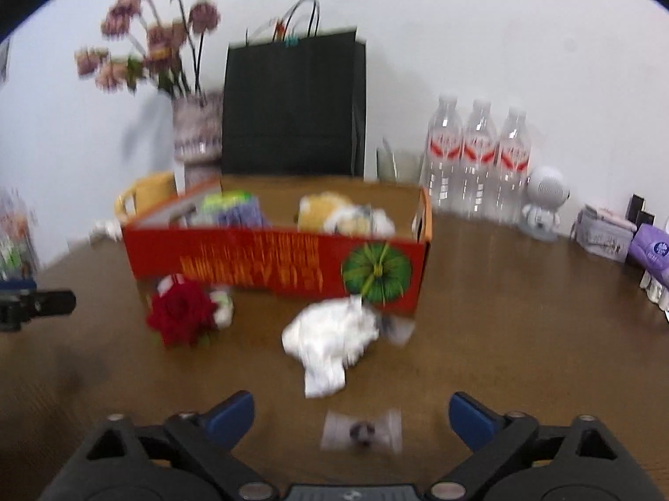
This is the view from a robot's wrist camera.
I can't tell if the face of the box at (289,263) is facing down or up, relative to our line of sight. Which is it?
down
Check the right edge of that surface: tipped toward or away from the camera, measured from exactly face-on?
toward
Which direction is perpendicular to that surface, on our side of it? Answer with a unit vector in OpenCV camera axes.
x=-0.23, y=0.41, z=-0.88
